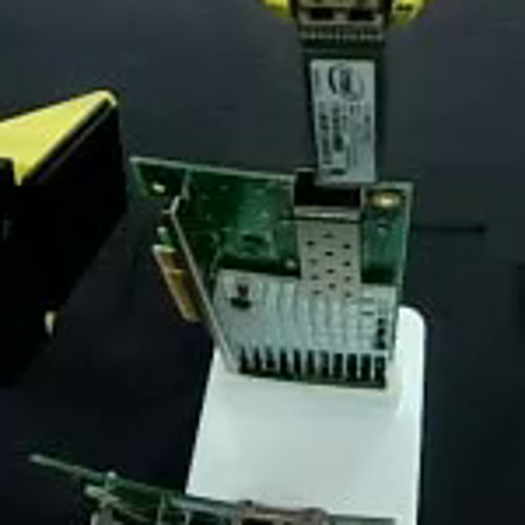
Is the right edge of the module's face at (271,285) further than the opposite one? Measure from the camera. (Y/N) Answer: N
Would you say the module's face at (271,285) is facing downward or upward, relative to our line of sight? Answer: Down
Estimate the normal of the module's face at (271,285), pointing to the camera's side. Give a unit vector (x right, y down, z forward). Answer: x=-0.17, y=0.84, z=-0.52
